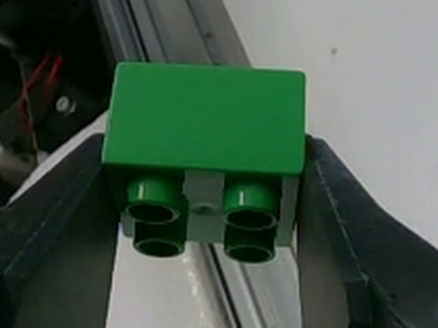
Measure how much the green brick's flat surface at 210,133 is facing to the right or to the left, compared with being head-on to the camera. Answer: left by 2 degrees
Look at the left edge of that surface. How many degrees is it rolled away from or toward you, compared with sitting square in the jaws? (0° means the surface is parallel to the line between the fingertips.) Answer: 0 degrees
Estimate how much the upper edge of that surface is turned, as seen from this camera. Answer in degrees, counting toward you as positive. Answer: -19
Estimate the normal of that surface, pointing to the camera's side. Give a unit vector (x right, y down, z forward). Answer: [-0.02, -0.30, -0.95]
